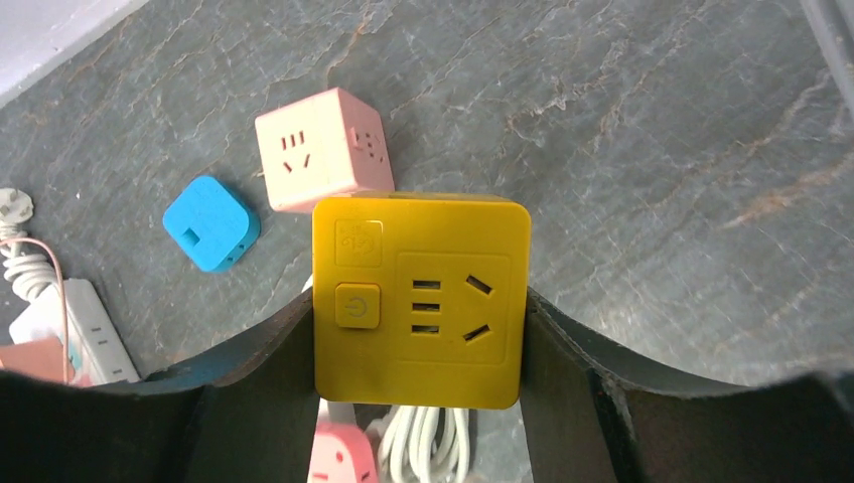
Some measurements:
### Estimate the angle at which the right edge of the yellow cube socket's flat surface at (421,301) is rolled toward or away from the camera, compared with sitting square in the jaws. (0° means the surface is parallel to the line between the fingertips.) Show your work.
Normal (right, down, forward): x=-0.02, y=0.15, z=-0.99
Line between the fingertips: x=1.00, y=0.00, z=0.00
Result: 1 degree toward the camera

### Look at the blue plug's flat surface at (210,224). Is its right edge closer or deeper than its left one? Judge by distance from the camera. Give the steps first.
Normal (right, down, forward): x=-0.20, y=-0.11, z=-0.97
Result: Closer

